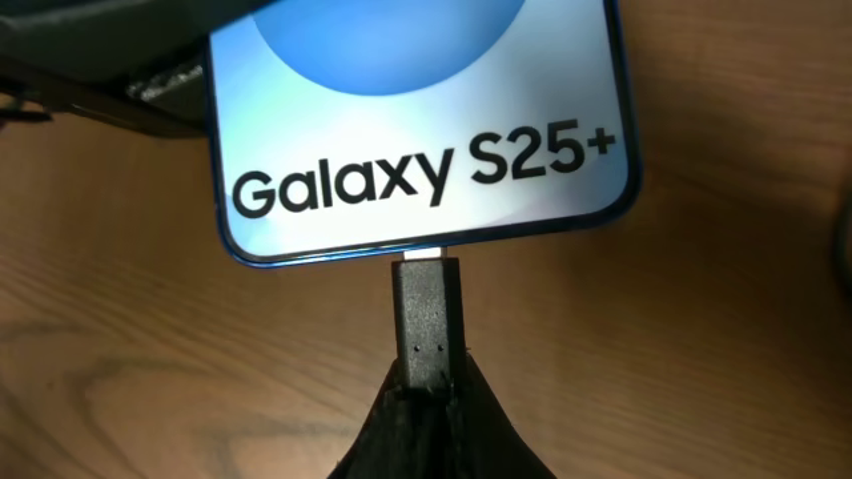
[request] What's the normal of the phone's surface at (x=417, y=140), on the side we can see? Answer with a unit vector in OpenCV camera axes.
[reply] [-0.10, -0.05, -0.99]
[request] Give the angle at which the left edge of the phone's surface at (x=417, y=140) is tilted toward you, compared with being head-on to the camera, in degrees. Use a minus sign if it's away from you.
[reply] -7
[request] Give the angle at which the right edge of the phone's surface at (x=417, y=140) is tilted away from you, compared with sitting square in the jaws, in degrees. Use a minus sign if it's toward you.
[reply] -6
